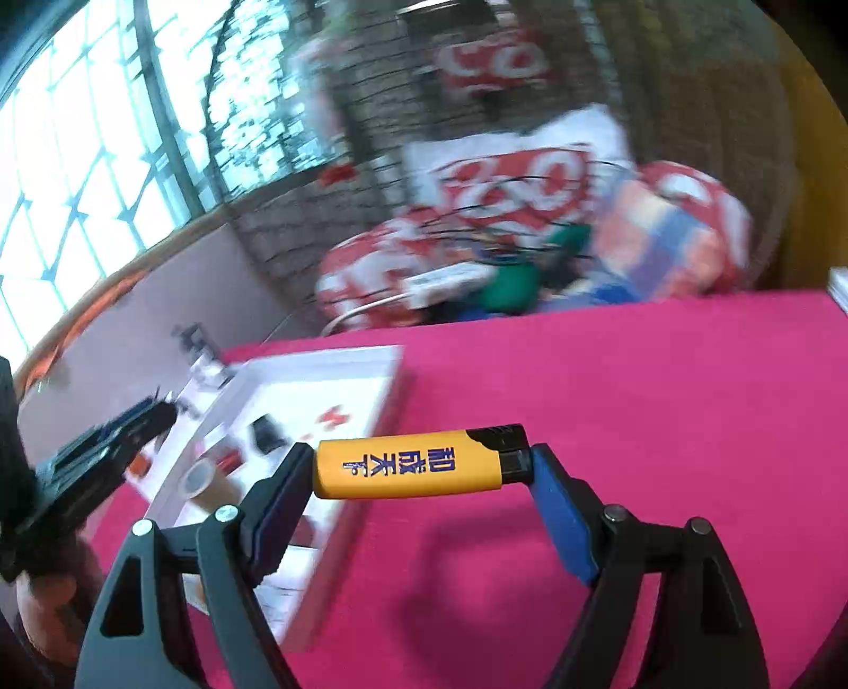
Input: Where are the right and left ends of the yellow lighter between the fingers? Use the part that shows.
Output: [531, 453] and [312, 471]
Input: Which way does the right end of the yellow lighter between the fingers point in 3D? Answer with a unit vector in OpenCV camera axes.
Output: [1.00, -0.07, 0.05]
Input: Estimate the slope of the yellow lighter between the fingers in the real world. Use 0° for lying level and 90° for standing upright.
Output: 16 degrees
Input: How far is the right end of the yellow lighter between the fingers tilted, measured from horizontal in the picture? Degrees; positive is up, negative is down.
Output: 5
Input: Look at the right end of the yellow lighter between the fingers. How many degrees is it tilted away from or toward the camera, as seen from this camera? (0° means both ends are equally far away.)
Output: away by 1 degree
